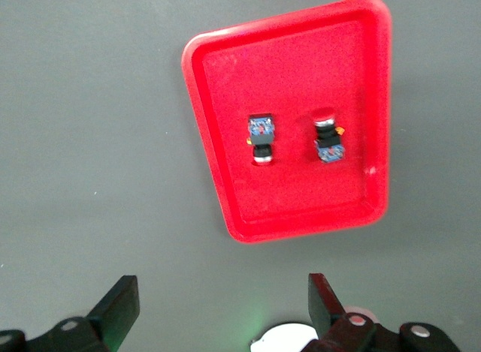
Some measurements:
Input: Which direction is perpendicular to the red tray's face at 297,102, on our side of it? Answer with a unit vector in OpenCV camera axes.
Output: (-0.02, 0.43, -0.90)
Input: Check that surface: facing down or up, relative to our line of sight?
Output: Down.
